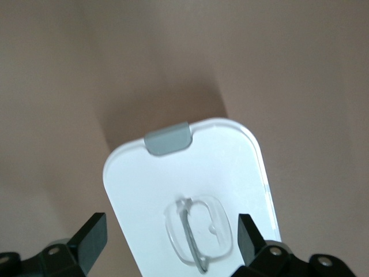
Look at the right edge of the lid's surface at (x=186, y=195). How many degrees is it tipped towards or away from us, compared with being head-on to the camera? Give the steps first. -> Normal (right, down, forward): (-0.04, 0.28, -0.96)
Result: towards by 2°
